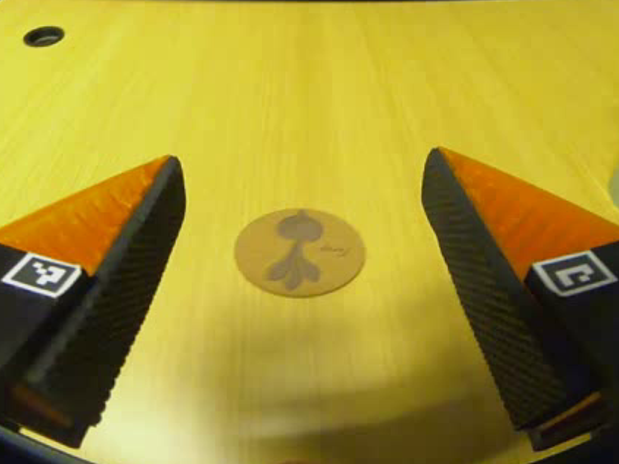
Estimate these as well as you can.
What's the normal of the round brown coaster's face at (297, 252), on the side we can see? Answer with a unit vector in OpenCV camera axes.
[0.04, -0.52, -0.85]
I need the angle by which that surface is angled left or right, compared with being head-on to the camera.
1° right
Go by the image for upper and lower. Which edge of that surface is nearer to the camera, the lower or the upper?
lower
